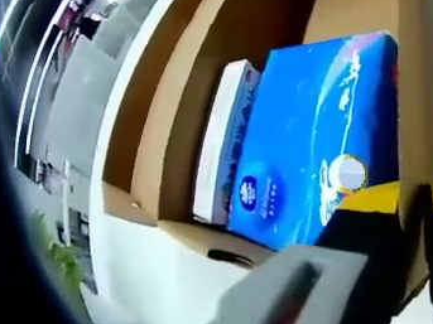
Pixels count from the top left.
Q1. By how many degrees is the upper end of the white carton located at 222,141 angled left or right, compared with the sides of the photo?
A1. Right by 13°.

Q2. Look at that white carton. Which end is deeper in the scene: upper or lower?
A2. The upper end.

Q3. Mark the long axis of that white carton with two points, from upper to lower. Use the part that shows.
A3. 247,61 and 208,222

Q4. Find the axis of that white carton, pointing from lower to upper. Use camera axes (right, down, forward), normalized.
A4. (0.27, -0.96, 0.10)

